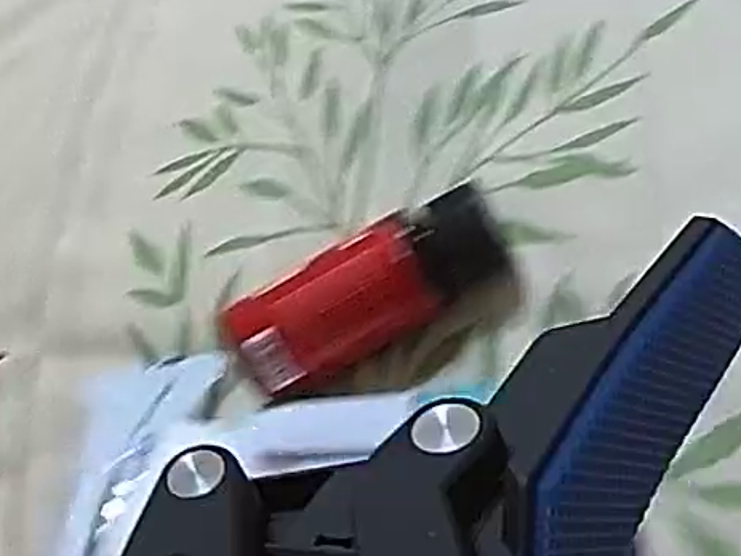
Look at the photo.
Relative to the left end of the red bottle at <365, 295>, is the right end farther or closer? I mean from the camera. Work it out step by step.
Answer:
Ends: right <493, 219>; left <241, 370>
Axis, left to right (right, down, forward): (0.85, -0.49, -0.22)
Result: Closer
